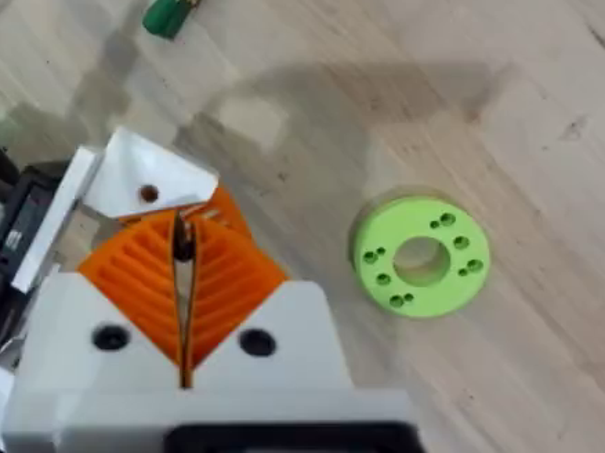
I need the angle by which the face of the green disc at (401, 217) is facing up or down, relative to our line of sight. down by 18 degrees
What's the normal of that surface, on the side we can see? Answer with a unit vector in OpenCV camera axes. (0.03, 0.32, -0.95)
